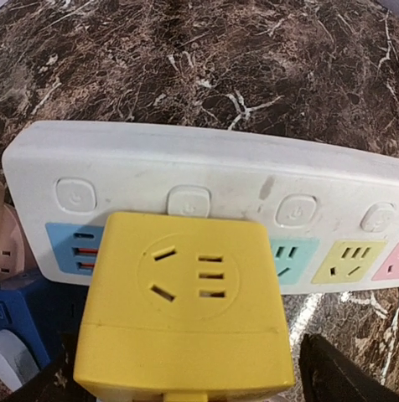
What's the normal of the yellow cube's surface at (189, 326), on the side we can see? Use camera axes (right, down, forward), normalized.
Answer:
x=0.15, y=-0.74, z=-0.66
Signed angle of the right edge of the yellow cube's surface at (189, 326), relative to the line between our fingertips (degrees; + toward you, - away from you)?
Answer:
-10
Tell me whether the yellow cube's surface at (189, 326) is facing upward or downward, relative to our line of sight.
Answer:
up
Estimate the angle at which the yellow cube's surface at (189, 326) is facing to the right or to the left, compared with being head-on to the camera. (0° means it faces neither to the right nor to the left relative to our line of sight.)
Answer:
8 degrees right
